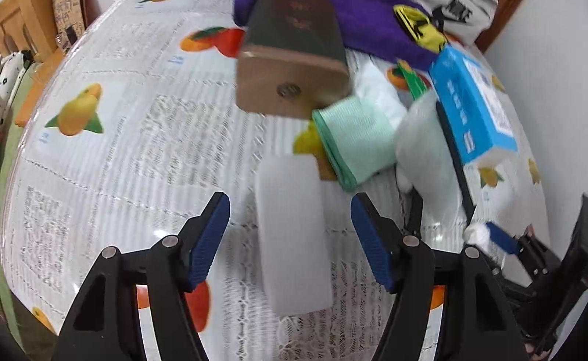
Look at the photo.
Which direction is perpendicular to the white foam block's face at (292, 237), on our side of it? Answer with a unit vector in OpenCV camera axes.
x=0.17, y=-0.22, z=-0.96

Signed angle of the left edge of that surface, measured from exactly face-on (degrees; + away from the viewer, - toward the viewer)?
-10

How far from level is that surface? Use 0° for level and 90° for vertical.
6°

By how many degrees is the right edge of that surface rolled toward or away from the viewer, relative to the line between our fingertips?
8° away from the viewer

